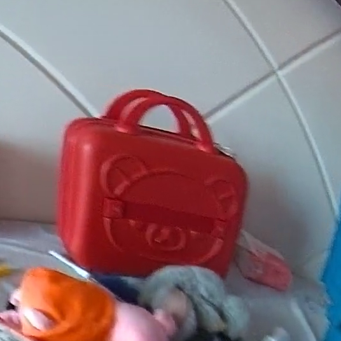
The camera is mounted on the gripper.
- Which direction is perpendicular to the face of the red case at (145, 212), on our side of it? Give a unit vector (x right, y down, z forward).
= x=0.39, y=0.20, z=-0.90
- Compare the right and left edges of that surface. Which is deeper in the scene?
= right
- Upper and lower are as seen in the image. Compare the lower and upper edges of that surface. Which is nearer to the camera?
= upper
